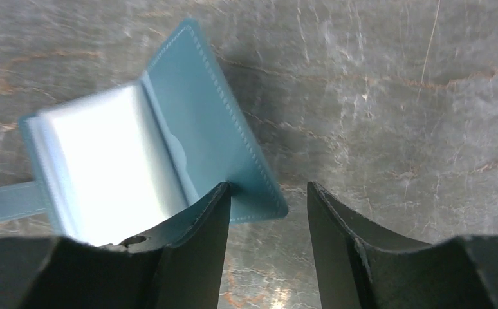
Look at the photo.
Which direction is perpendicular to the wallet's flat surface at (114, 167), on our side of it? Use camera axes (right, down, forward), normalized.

[0.05, -0.01, -1.00]

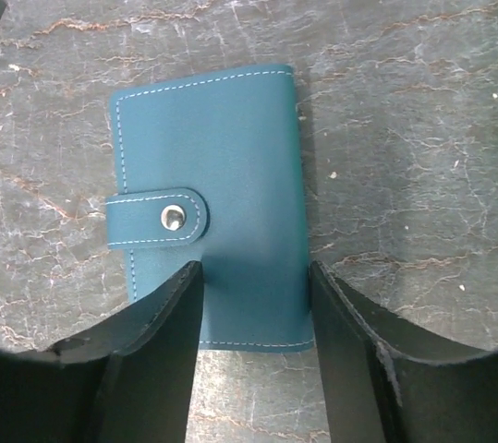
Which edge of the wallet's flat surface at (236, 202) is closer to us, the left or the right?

the right edge

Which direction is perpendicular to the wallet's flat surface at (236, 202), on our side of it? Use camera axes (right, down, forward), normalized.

[-0.25, 0.01, -0.97]

